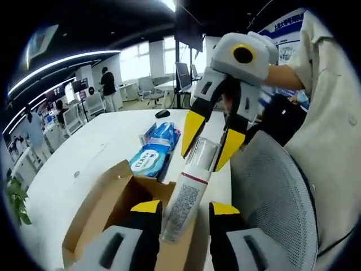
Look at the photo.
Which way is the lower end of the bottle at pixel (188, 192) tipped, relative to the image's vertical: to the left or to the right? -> left
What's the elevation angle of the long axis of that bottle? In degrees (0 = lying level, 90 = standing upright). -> 36°
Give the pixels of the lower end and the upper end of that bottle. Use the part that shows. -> (166, 241) and (208, 140)
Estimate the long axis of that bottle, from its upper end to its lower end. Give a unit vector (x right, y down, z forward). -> (-0.38, 0.89, -0.25)
